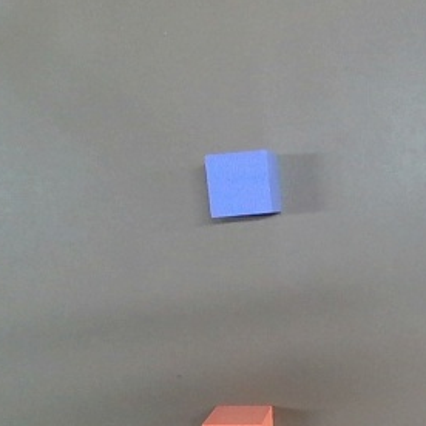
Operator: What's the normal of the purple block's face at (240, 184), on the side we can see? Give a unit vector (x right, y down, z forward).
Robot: [-0.27, 0.04, -0.96]
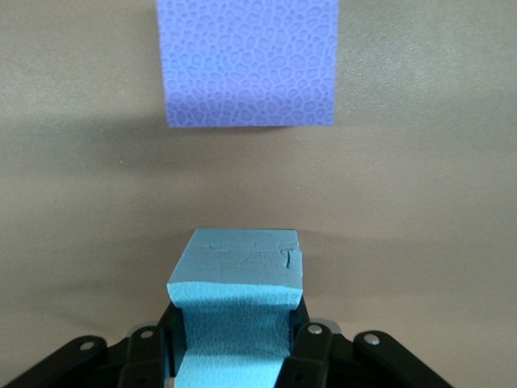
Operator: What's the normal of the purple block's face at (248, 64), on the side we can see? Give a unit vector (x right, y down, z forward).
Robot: [-0.03, 0.28, -0.96]
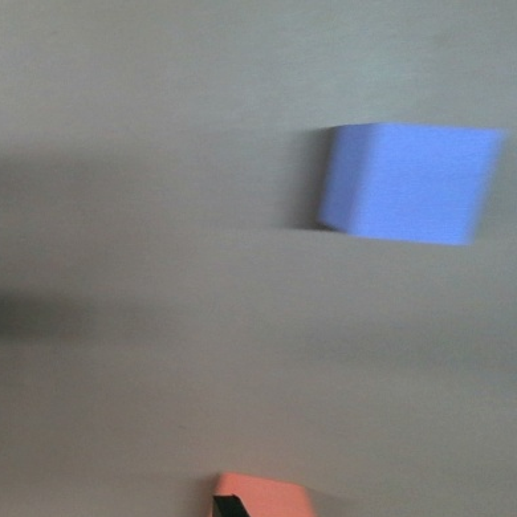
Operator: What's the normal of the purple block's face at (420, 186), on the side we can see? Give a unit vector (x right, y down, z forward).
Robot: [0.18, 0.24, -0.95]
